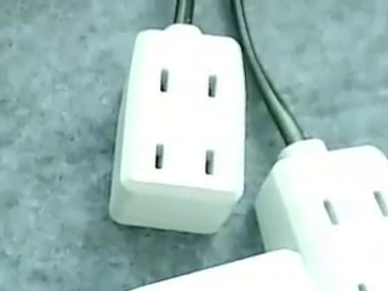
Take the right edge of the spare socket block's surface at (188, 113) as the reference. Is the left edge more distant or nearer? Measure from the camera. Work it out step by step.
Normal (right, down, forward): x=0.24, y=-0.54, z=-0.80
Result: nearer
